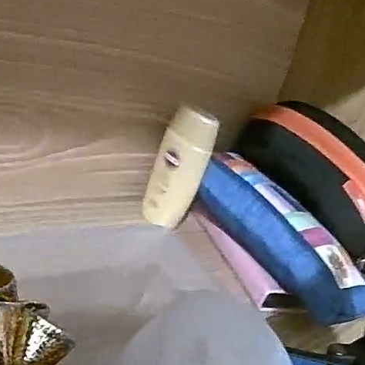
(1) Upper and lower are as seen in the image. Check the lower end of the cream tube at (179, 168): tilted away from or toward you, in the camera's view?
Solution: Away
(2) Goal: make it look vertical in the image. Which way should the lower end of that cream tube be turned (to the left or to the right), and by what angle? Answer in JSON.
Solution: {"turn": "right", "degrees": 21}
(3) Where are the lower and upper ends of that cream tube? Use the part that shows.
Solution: (156, 225) and (201, 110)
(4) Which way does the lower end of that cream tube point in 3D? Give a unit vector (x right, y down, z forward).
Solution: x=-0.36, y=0.85, z=0.37
